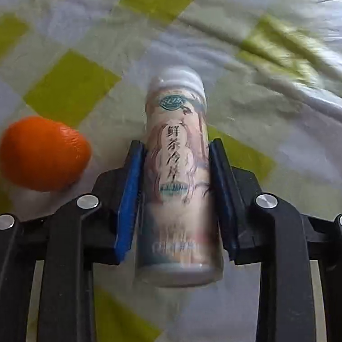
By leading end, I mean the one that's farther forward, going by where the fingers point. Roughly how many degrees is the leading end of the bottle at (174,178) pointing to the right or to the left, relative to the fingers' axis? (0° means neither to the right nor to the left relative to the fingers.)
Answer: 1° left
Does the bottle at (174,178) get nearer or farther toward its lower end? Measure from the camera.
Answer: Nearer
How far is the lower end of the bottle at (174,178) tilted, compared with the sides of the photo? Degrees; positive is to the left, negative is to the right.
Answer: -1
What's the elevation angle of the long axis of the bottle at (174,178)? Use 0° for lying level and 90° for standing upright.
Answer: 12°
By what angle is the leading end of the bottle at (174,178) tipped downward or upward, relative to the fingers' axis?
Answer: 30° up
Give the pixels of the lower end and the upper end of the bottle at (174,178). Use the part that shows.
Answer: (177,287) and (172,66)
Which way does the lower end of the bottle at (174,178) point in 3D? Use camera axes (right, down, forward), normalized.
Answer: (0.01, 0.89, -0.45)
